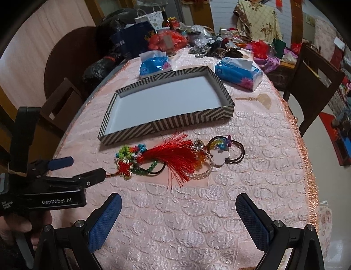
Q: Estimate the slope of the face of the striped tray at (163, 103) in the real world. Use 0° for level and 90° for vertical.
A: 1 degree.
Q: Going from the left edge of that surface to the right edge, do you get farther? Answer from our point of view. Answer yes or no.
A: No.
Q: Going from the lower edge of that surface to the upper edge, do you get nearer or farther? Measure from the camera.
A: Farther.
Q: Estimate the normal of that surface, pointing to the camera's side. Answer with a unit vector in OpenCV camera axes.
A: [-0.22, -0.61, -0.76]
